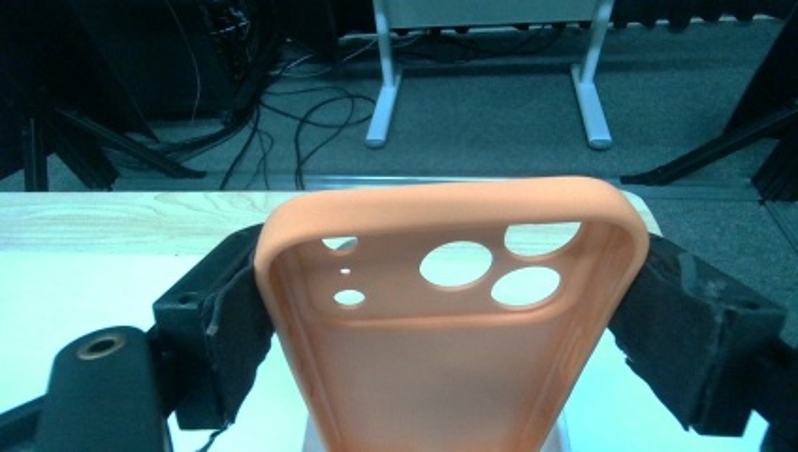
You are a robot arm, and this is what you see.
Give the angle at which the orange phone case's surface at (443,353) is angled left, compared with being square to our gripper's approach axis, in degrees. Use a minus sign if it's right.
0
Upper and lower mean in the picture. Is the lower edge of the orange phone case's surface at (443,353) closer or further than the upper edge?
further
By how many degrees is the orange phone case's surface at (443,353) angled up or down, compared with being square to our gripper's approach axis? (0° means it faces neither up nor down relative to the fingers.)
17 degrees down
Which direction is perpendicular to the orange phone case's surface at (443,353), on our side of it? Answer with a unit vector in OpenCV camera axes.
[0.01, 0.58, -0.82]
